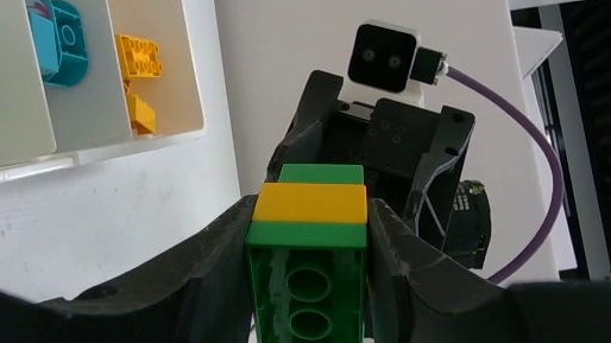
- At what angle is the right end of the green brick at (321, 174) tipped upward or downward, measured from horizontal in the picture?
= down by 2°
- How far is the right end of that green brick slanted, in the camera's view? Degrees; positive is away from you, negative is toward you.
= -5
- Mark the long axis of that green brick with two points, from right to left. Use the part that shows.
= (363, 175) and (279, 172)
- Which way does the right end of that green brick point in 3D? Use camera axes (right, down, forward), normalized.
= [0.99, 0.04, -0.13]
